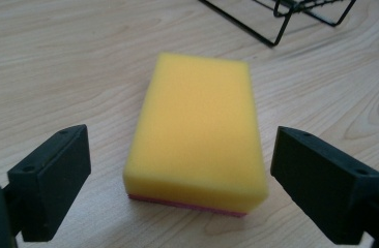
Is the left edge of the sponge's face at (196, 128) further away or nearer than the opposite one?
nearer
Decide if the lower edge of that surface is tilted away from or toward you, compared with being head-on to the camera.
toward me
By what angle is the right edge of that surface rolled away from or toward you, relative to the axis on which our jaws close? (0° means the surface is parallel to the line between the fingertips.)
2 deg away from me
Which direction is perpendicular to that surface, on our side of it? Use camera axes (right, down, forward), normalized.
x=0.13, y=-0.65, z=-0.75
